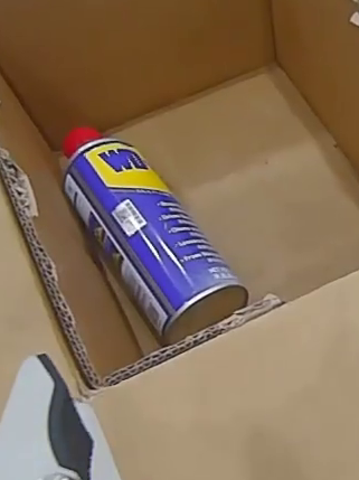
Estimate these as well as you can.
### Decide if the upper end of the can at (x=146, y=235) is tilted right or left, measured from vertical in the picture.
Left.

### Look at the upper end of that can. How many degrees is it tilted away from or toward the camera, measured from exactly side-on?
Away by 37 degrees.

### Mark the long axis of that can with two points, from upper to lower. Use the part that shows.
(x=76, y=129) and (x=209, y=329)

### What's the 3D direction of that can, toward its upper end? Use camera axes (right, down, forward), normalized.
(-0.46, -0.69, 0.55)

